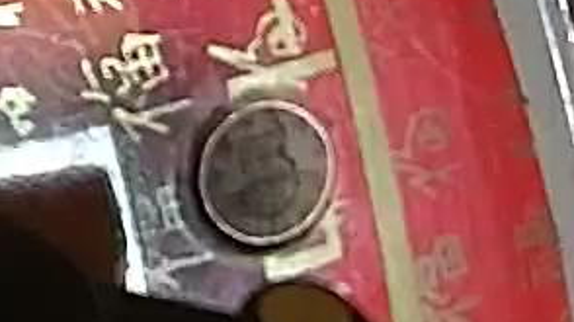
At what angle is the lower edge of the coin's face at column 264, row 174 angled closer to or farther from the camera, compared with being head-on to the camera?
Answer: 2 deg closer.
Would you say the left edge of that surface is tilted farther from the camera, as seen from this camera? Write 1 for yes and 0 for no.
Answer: 0
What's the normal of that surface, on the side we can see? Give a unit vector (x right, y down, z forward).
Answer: (0.30, -0.05, -0.95)
